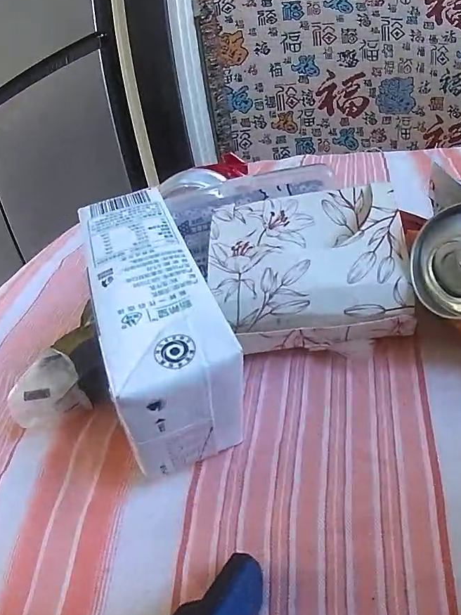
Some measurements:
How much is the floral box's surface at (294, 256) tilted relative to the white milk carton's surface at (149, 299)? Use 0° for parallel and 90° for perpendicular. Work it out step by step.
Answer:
Normal (right, down, forward): x=-0.20, y=-0.58, z=-0.79
Other normal: x=-0.05, y=-0.74, z=-0.68
Result: 14 deg.
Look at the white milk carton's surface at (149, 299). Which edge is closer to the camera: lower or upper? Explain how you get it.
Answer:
Normal (right, down, forward): x=-0.05, y=-0.74, z=-0.68
Result: Lower.
